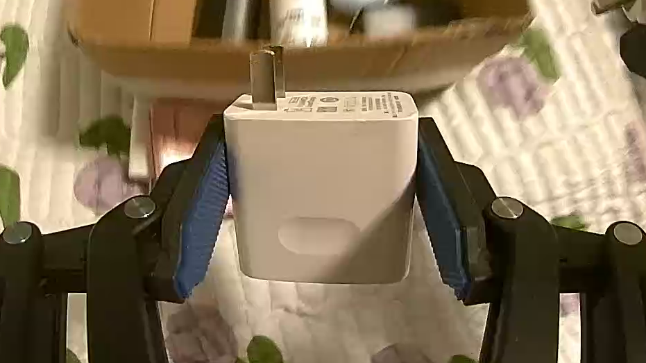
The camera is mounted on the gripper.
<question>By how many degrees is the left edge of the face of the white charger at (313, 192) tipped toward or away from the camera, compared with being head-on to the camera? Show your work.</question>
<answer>Normal (right, down, forward): [-0.03, 0.41, -0.91]
Result: away from the camera by 3°</answer>
